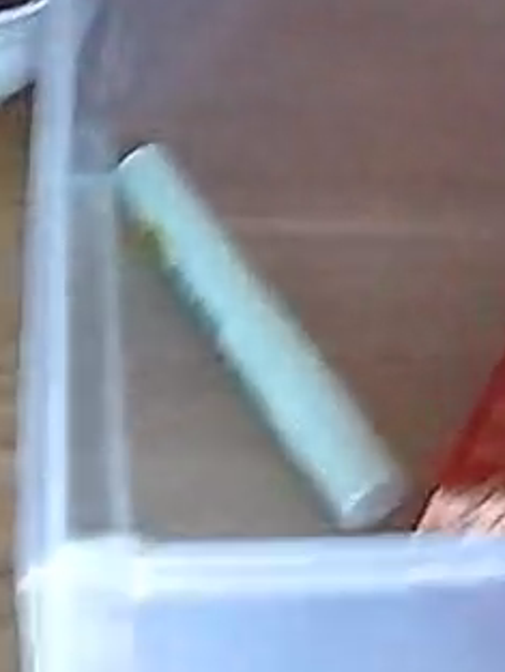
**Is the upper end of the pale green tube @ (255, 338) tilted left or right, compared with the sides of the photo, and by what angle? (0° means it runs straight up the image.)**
Left by 34 degrees.

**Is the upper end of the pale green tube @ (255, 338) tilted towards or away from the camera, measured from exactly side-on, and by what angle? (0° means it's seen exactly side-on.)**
Away by 32 degrees.

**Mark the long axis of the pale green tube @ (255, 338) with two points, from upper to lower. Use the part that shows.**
(129, 152) and (384, 522)

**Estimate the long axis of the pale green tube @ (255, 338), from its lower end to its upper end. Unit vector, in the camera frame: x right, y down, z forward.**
(-0.48, -0.71, 0.51)

